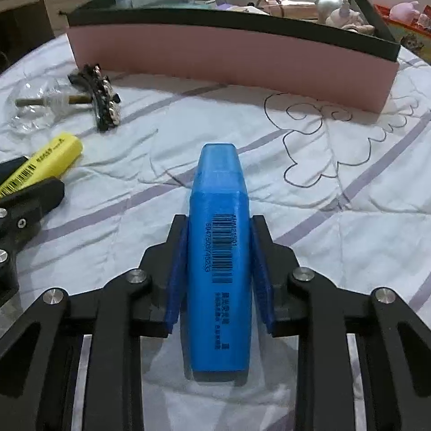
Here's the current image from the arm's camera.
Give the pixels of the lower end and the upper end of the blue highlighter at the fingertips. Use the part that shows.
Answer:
(217, 372) and (221, 143)
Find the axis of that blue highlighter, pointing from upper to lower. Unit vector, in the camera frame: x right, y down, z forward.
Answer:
(-0.02, 0.93, -0.36)
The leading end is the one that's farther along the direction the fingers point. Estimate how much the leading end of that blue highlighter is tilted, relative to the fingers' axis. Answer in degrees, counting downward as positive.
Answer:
-42
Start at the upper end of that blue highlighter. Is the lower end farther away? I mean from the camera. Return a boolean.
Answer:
False
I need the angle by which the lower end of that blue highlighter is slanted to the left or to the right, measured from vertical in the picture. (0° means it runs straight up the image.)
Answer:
Left by 1 deg
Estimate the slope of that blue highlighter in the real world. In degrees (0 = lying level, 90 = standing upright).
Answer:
8 deg
